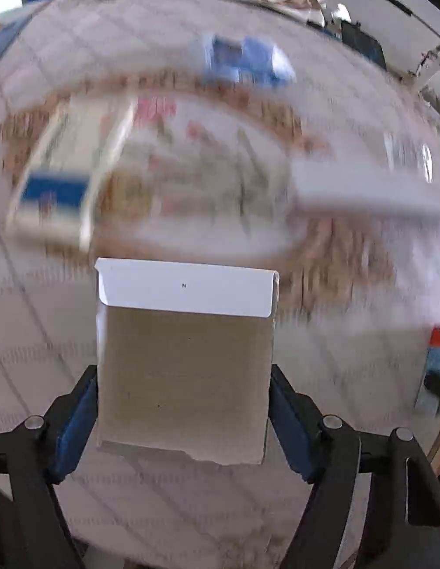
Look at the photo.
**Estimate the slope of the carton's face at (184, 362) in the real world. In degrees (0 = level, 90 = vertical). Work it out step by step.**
Normal (right, down, forward): x=0.09, y=-0.10, z=-0.99
Up: x=0.13, y=-0.09, z=-0.99
Result: 3 degrees

